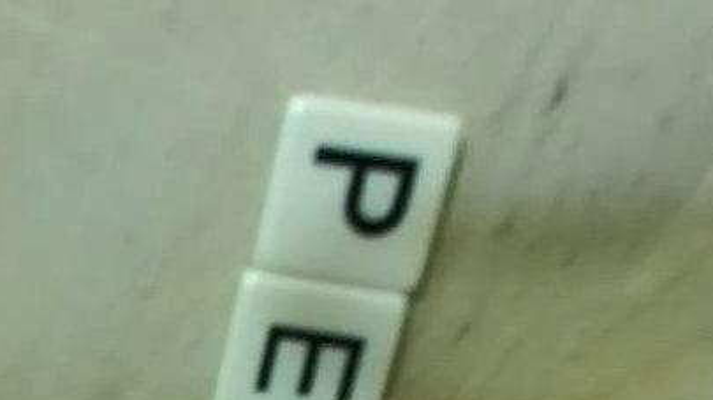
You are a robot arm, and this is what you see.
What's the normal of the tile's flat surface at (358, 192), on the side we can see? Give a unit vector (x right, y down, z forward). x=0.13, y=0.06, z=-0.99
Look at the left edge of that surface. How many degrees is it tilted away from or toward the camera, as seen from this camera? 8° toward the camera.
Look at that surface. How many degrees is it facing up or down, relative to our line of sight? 3° down.
